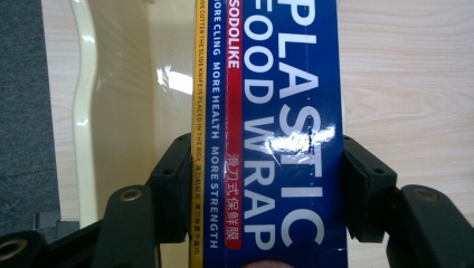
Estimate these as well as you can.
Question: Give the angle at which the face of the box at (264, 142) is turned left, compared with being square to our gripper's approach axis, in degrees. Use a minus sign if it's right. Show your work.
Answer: Normal (right, down, forward): [0.05, -0.12, -0.99]
Fingers: [0.00, -0.32, 0.95]
Result: -3

